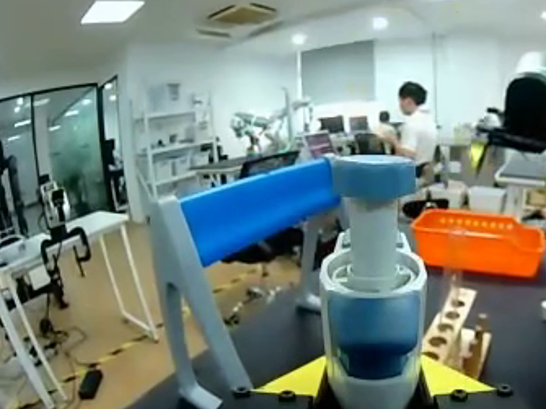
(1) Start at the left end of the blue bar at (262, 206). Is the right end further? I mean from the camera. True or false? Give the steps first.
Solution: Ends: right (334, 179); left (191, 235)
Axis, left to right (right, down, forward): x=0.64, y=-0.25, z=0.72
Result: True
